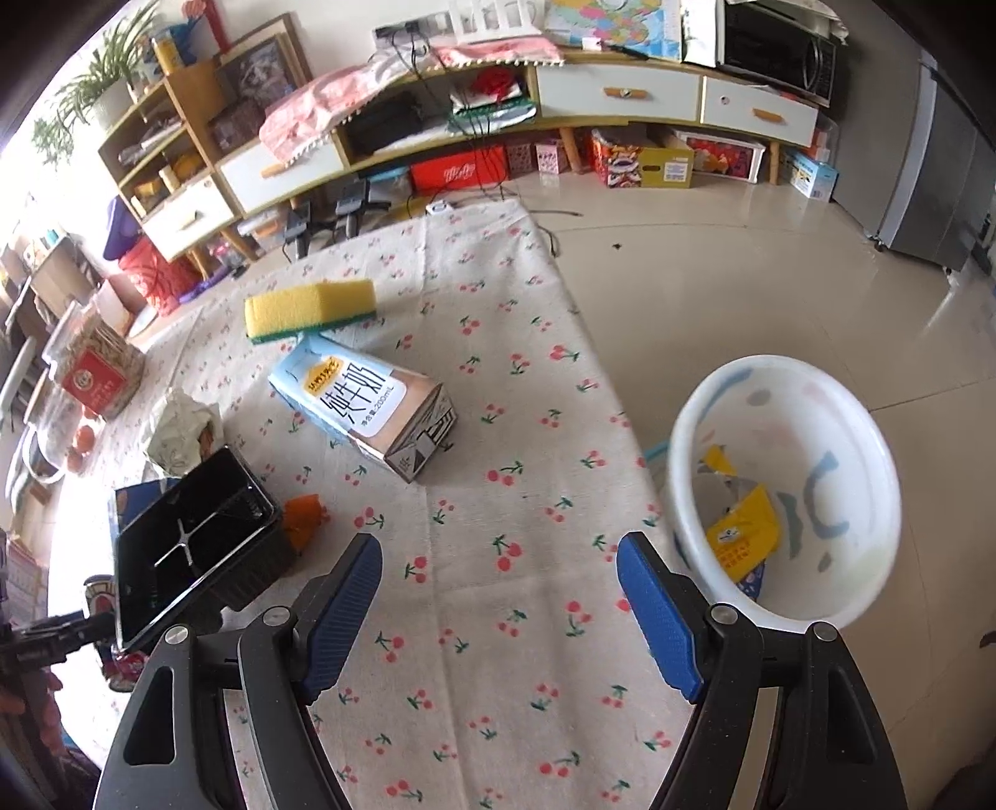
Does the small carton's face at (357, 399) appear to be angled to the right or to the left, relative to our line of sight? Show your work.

Normal (right, down, forward): x=-0.18, y=-0.51, z=-0.84
Result: To the left.

